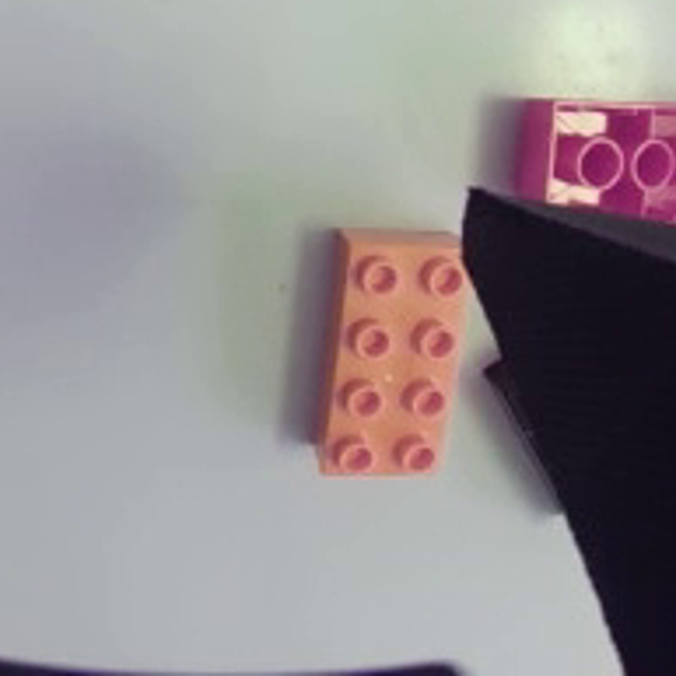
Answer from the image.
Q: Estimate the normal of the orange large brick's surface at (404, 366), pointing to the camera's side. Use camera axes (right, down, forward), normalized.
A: (0.11, 0.29, -0.95)
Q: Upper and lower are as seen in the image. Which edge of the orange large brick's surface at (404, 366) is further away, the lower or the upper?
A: The lower edge
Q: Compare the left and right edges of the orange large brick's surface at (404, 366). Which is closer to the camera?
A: The left edge
